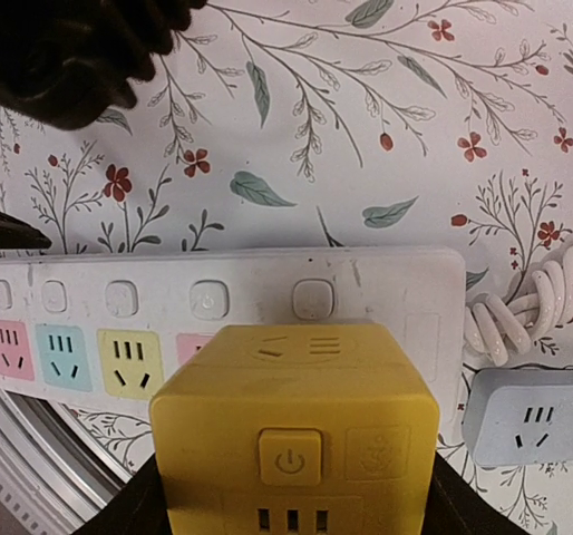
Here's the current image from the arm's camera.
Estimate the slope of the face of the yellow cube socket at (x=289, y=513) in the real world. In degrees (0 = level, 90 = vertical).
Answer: 6°.
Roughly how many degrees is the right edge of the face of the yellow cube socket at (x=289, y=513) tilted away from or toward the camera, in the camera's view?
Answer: Toward the camera by 5°.
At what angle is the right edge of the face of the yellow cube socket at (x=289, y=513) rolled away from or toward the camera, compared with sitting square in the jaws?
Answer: Toward the camera by 4°.
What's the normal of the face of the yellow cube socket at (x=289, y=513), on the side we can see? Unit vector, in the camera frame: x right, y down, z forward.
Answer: x=-0.08, y=0.01, z=-1.00
